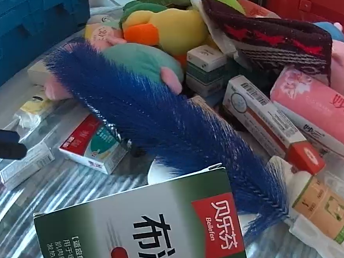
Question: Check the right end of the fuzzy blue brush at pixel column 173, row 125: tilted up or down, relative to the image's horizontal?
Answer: down

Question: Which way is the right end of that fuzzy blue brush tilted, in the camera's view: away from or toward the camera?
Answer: toward

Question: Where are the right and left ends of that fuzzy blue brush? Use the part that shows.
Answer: column 290, row 211 and column 47, row 57

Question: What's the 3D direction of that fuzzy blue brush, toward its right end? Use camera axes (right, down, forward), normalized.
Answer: (0.76, 0.50, -0.42)

